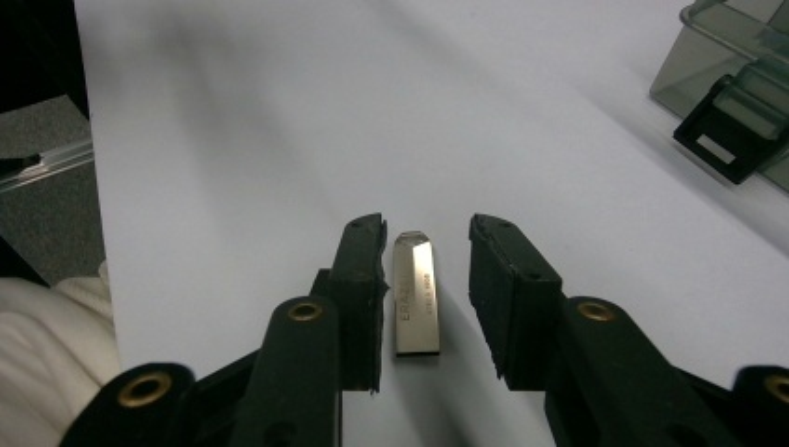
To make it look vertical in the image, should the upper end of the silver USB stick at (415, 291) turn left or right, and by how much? turn it right by 3 degrees
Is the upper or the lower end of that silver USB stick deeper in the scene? the upper end
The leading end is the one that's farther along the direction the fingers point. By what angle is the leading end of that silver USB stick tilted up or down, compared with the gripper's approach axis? up by 39 degrees
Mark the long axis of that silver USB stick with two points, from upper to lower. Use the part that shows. (412, 231) and (418, 354)
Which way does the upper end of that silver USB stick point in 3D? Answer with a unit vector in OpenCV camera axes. (-0.01, -0.84, 0.55)
